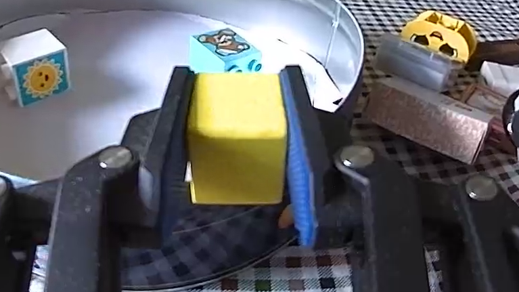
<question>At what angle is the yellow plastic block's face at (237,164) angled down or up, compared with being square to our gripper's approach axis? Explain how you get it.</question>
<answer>Normal (right, down, forward): [-0.01, 0.73, -0.69]
Fingers: [-0.06, -0.63, 0.77]
Result: Down by 8 degrees</answer>
